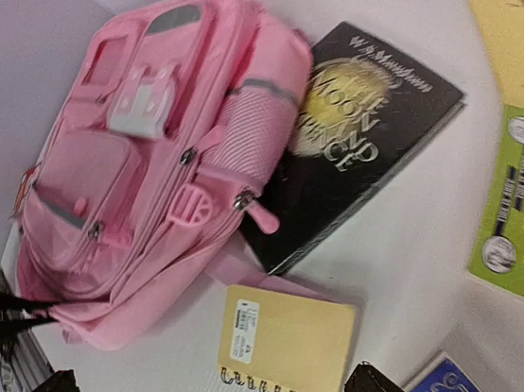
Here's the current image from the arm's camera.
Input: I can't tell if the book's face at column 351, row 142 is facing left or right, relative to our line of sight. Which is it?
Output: Left.
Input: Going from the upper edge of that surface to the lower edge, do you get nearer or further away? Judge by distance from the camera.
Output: Nearer.
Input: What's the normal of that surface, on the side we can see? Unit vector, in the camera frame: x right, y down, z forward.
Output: (-0.48, -0.31, -0.82)
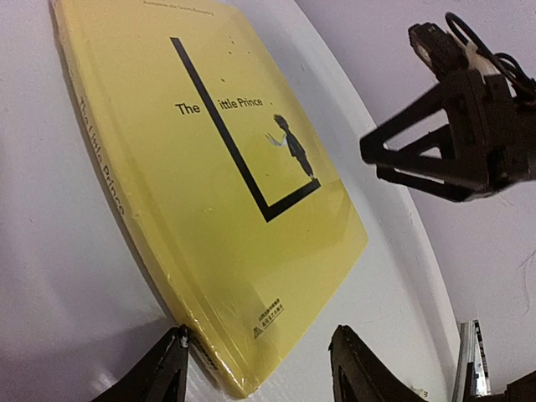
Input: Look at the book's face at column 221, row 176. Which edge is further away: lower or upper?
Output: Upper.
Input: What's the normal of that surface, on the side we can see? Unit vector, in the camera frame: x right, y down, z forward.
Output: (0.70, -0.32, -0.64)
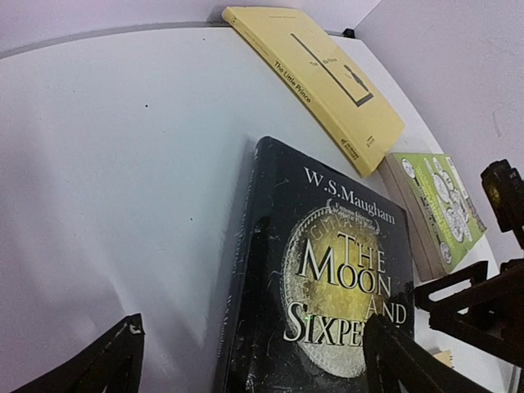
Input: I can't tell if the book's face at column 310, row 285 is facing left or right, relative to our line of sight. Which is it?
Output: Right.
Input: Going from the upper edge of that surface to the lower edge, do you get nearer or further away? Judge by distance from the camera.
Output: Nearer.
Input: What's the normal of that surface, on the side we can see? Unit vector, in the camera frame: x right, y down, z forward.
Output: (0.50, -0.40, -0.77)
